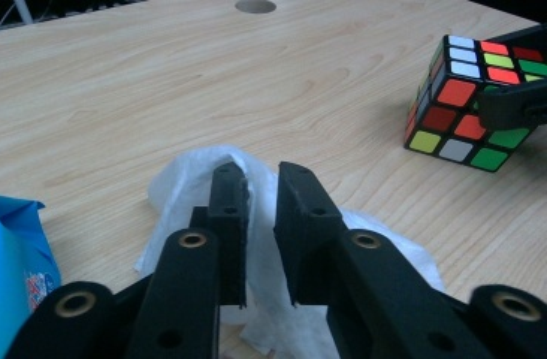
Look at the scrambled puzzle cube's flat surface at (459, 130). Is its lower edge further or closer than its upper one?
further
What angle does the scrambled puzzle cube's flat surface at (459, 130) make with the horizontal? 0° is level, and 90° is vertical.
88°
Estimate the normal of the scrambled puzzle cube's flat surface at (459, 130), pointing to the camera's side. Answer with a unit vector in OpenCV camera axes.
[-0.34, 0.68, -0.65]
